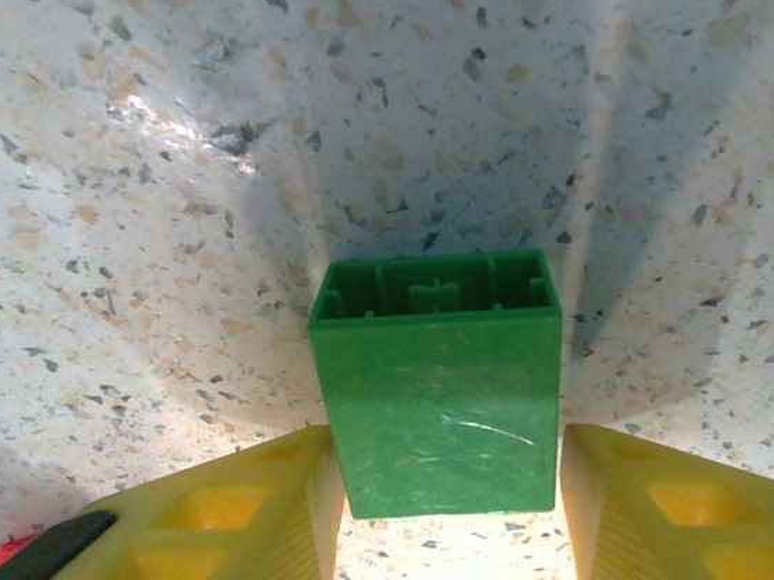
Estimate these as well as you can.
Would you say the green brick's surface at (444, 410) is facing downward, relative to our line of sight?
yes
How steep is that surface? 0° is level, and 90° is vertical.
1°
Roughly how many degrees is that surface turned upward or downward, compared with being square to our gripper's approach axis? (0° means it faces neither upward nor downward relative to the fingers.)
2° down
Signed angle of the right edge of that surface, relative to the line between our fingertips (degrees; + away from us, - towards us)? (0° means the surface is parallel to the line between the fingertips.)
0
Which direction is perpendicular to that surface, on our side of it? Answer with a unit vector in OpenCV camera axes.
(-0.09, 0.53, -0.84)
